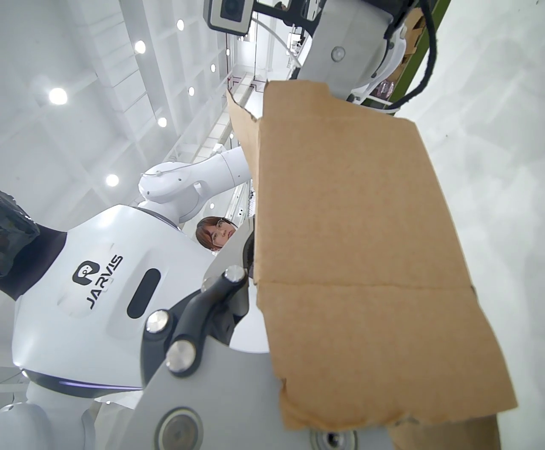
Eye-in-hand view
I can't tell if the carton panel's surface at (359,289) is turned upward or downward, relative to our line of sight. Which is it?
Upward
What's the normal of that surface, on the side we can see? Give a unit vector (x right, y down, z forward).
(0.06, -0.47, -0.88)
